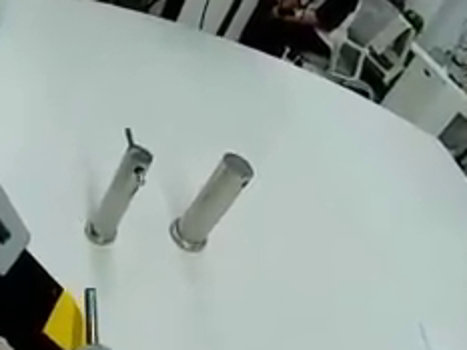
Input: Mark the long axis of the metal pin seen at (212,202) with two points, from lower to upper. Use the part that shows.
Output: (180,246) and (243,158)
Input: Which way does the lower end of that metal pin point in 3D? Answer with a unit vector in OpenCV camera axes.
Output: (-0.50, 0.70, 0.51)
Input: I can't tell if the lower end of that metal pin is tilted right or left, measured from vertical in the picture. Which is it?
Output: left
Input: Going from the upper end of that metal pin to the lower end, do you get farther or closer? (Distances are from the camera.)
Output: farther
